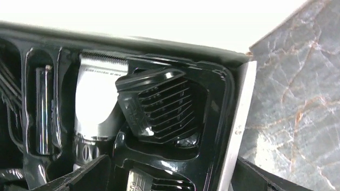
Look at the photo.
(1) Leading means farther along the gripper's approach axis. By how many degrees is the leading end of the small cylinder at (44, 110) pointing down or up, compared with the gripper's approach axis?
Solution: Up by 50°
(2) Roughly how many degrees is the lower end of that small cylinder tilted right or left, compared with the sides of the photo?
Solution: Left by 1°
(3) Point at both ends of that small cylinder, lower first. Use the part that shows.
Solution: (43, 154) and (45, 64)
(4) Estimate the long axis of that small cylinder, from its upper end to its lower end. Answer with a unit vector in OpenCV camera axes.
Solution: [-0.11, 0.99, 0.01]
